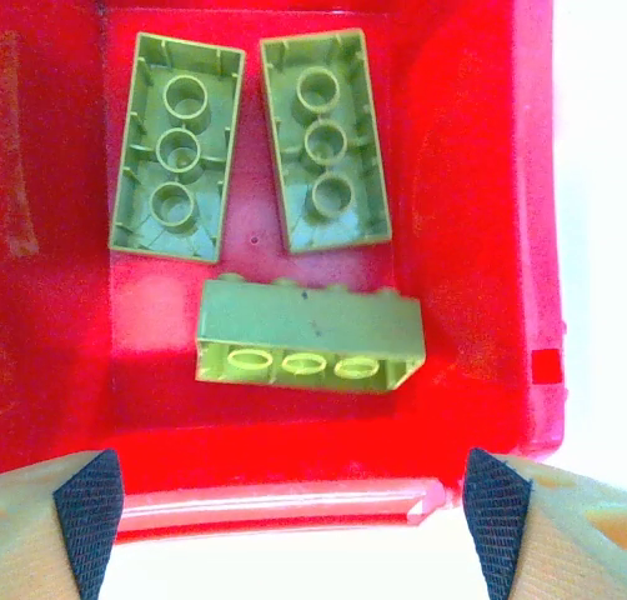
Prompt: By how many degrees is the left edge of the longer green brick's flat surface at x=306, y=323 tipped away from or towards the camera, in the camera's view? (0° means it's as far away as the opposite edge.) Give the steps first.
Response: Normal (right, down, forward): (0.15, -0.43, -0.89)
Result: 9° towards the camera

